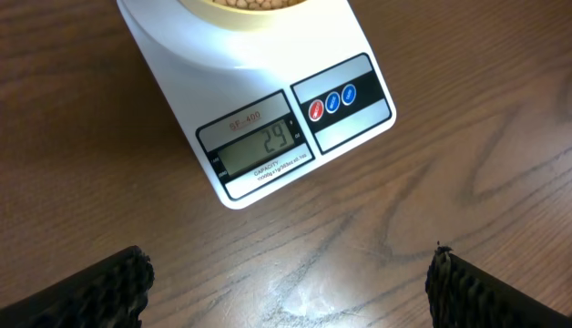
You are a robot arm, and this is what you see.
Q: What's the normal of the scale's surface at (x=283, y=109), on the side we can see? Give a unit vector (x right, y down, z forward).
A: (0.24, 0.03, -0.97)
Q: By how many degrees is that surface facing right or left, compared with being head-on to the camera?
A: Right by 13°
